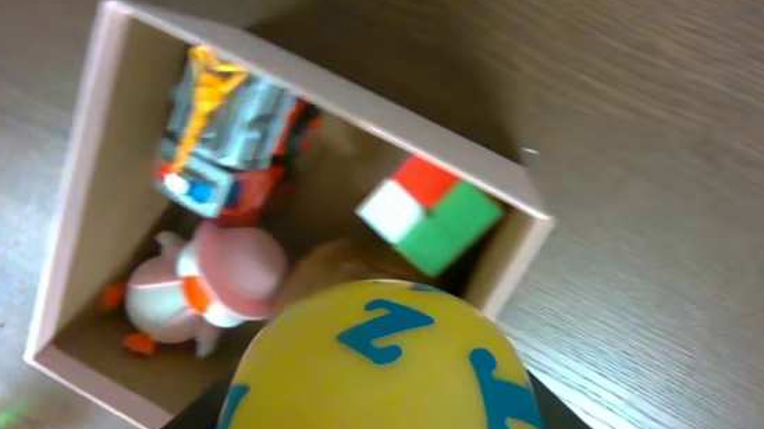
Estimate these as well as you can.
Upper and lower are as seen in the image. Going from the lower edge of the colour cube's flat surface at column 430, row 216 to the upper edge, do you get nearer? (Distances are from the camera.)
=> yes
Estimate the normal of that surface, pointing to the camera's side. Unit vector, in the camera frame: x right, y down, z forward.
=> [-0.18, 0.26, -0.95]
